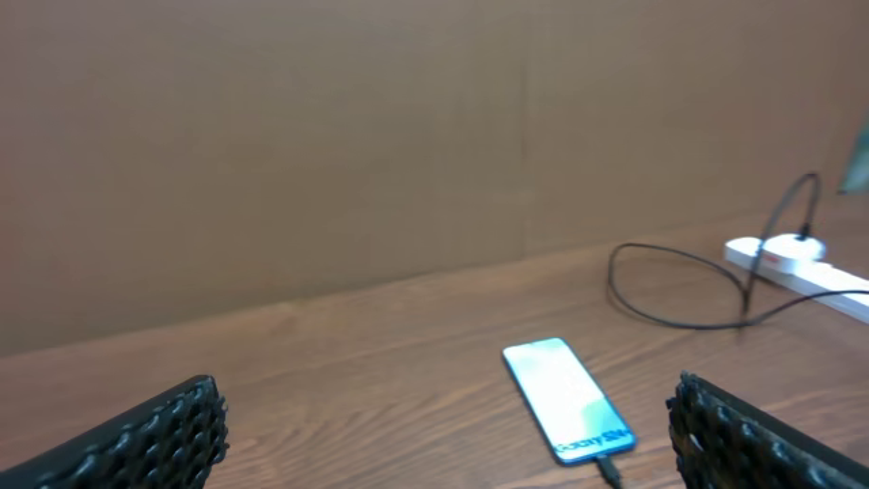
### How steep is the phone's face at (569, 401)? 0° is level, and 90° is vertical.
1°

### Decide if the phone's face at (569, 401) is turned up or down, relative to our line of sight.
Up

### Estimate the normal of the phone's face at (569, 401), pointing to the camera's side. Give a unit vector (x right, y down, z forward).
x=-0.09, y=-0.89, z=-0.44

